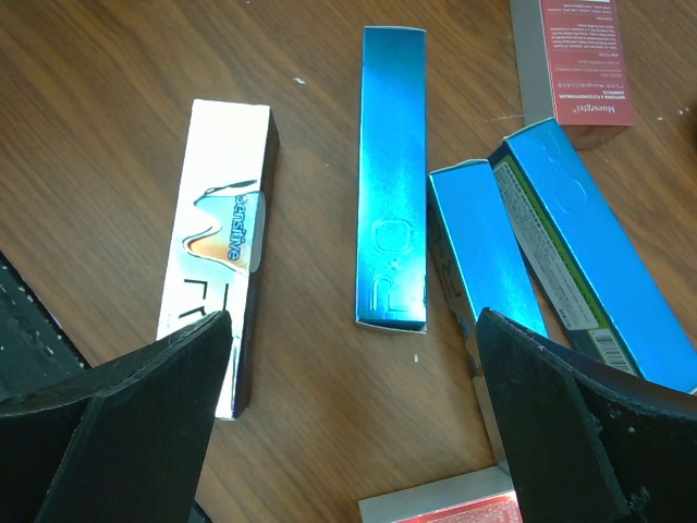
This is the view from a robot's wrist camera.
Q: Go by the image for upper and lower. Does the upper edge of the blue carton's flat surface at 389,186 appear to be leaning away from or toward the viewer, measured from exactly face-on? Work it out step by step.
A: Normal (right, down, forward): [0.02, -0.18, -0.98]
Result: Away
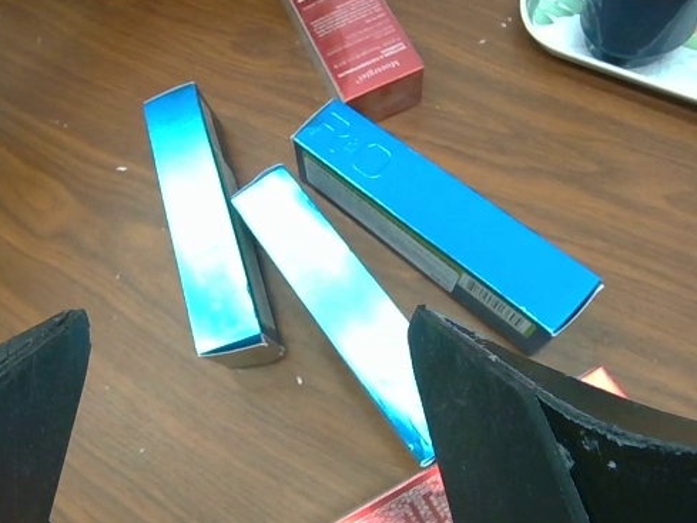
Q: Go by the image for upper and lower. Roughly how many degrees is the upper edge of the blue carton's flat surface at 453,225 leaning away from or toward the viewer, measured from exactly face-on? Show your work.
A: Normal (right, down, forward): [-0.08, -0.33, -0.94]
Result: 23° away
